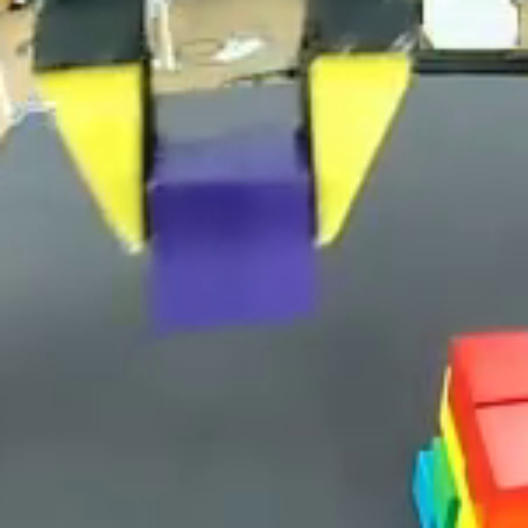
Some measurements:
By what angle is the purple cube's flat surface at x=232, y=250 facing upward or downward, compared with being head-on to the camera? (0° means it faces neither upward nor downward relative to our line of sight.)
down by 16°
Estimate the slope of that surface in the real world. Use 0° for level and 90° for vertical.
72°
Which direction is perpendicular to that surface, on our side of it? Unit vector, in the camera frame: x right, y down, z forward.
(0.02, 0.29, -0.96)
